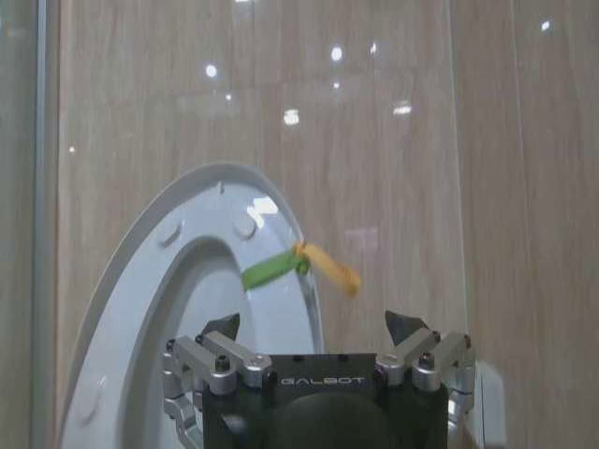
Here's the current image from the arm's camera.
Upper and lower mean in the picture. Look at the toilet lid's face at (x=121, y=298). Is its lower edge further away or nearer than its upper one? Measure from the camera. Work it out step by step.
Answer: Normal (right, down, forward): (-0.18, -0.43, -0.88)
Result: Nearer.
